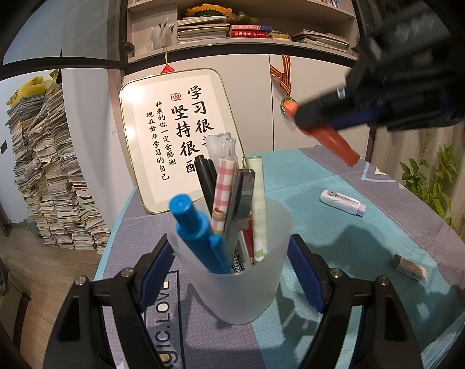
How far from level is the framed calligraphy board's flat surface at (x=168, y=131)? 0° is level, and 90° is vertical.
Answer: 64 deg.
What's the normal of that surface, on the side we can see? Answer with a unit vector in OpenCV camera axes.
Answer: (0.37, -0.01, -0.93)
